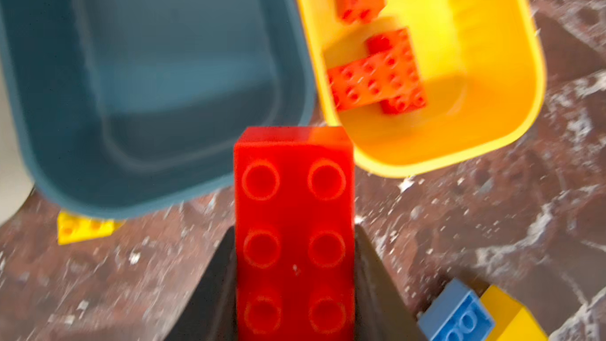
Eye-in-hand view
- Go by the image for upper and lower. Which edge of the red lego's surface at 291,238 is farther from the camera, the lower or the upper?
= lower
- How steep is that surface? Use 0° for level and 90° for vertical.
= 12°
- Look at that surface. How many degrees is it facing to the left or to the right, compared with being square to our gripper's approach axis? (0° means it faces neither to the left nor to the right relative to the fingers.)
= 1° left
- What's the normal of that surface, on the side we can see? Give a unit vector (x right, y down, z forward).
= x=0.02, y=0.30, z=-0.95
